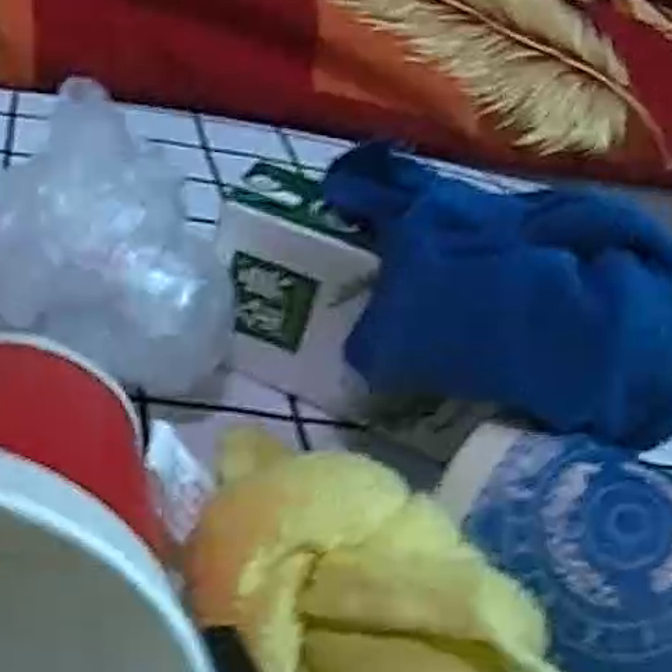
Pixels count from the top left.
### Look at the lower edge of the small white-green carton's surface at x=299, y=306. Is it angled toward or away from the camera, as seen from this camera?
Away.

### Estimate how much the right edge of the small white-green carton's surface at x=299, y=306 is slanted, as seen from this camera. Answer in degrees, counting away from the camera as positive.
-12

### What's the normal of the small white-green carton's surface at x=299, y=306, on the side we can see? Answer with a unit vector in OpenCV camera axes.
x=-0.15, y=0.46, z=-0.87

